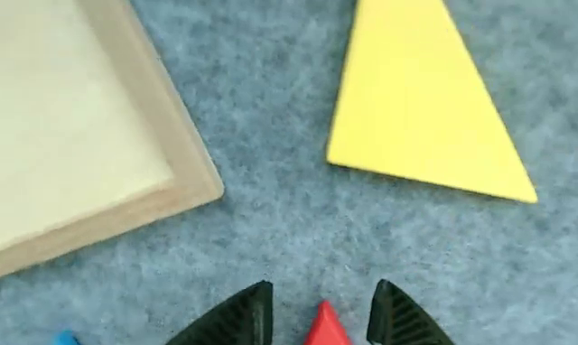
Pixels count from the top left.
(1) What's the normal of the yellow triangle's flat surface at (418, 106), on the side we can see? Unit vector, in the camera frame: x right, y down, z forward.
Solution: (-0.06, 0.27, -0.96)
